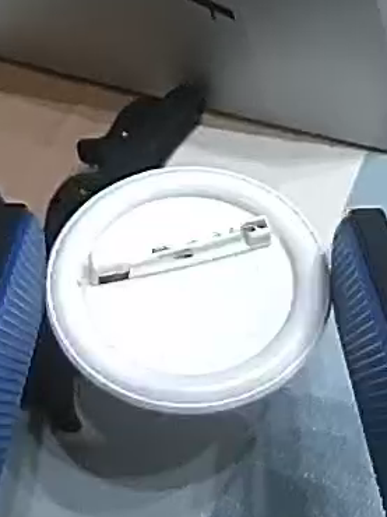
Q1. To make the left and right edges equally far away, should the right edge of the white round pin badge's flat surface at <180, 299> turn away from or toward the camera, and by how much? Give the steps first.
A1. Normal (right, down, forward): [0.02, -0.48, -0.88]
Result: turn it toward the camera by 1°

